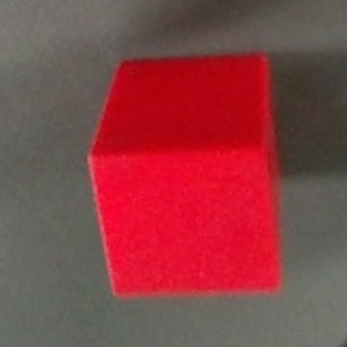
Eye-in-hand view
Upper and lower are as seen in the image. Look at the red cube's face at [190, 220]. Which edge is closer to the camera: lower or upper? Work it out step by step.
Normal (right, down, forward): (-0.08, 0.60, -0.79)
Result: Upper
